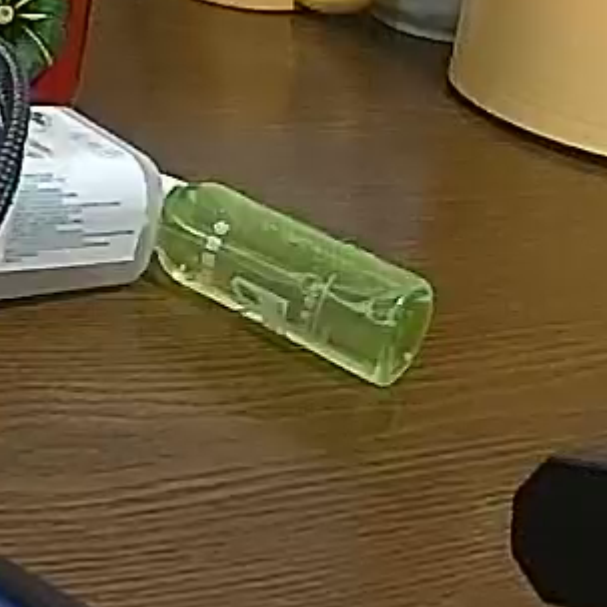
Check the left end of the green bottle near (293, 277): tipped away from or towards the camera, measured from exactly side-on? away
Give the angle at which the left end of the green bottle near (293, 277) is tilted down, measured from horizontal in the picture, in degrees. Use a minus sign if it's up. -26
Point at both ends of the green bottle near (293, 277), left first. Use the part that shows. (160, 213) and (423, 342)
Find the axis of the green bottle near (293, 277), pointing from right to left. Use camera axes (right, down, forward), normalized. x=-0.85, y=-0.40, z=0.35
